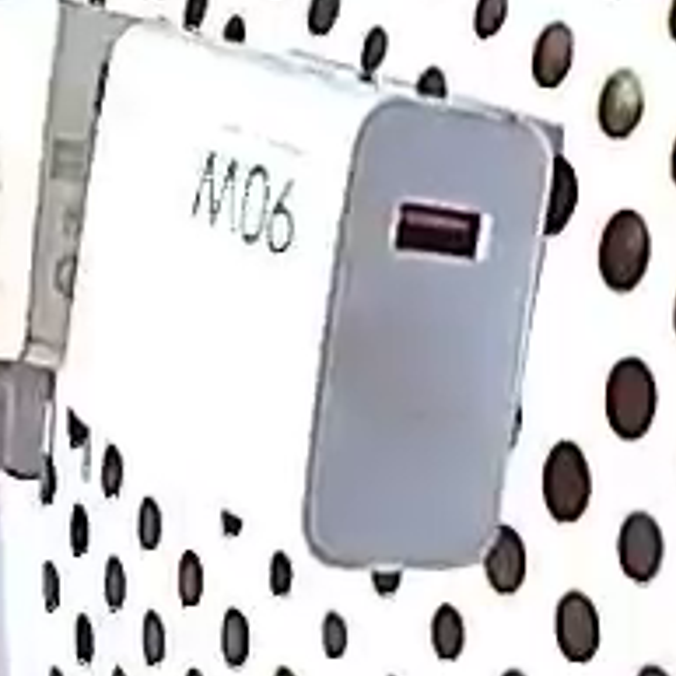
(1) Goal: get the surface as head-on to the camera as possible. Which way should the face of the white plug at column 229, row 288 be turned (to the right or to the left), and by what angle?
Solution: turn it to the right by 57 degrees
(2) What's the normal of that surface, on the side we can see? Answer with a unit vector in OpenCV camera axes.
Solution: x=-0.81, y=-0.04, z=-0.58
